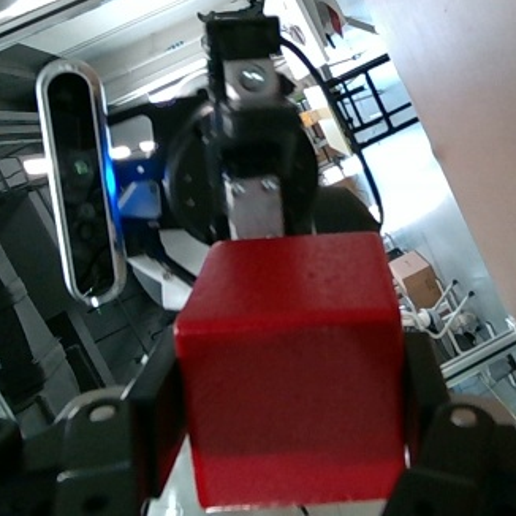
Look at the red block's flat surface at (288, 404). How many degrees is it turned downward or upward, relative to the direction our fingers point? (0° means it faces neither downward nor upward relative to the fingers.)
3° down.

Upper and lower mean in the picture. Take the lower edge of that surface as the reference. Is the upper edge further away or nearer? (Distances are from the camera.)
Nearer.

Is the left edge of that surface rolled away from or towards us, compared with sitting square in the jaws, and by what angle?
1° towards.

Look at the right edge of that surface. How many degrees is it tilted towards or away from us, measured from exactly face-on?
4° towards.

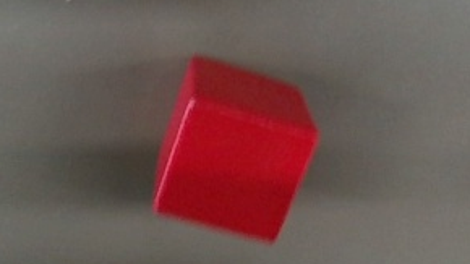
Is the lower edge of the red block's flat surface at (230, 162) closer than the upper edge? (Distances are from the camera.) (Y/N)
N

